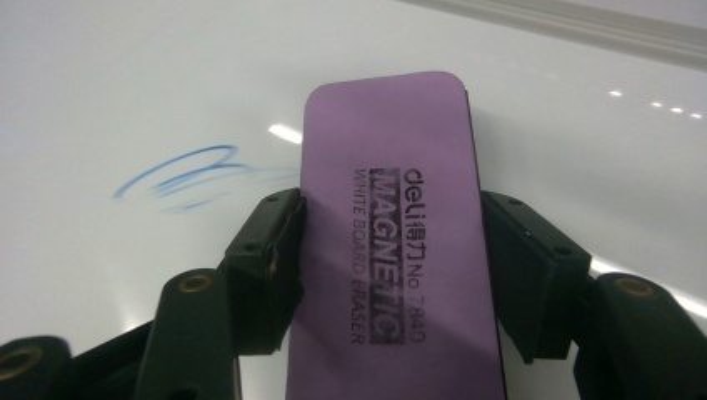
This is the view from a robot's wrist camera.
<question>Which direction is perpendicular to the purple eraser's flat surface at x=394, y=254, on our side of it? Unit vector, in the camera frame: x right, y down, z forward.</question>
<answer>[-0.16, -0.33, -0.93]</answer>
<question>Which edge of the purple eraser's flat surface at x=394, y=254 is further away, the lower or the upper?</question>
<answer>upper</answer>
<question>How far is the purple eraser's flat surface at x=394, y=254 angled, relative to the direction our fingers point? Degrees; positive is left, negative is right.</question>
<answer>12</answer>
